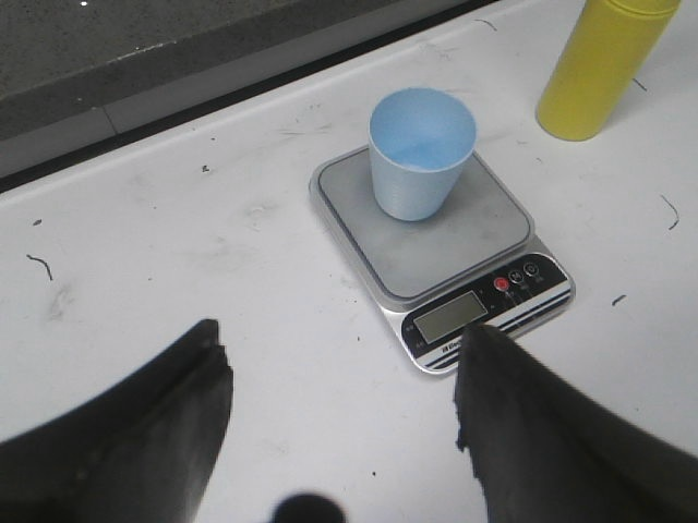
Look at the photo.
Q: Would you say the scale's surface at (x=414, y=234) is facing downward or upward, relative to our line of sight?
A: upward
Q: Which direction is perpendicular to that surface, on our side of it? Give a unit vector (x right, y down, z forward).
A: x=0.03, y=-0.46, z=-0.89
